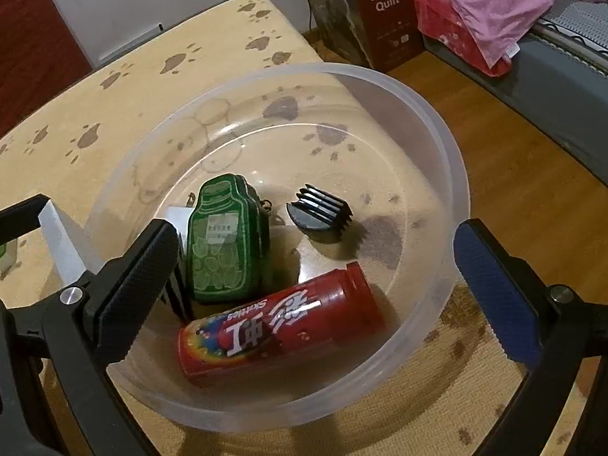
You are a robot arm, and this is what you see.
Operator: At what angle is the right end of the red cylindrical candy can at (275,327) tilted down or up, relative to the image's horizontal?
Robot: Up by 19°.
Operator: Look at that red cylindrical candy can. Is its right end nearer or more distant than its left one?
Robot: Nearer.
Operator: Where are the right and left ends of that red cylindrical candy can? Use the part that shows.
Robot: (371,289) and (177,355)
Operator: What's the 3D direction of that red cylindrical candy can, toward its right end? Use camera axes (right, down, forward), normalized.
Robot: [0.91, -0.40, -0.10]
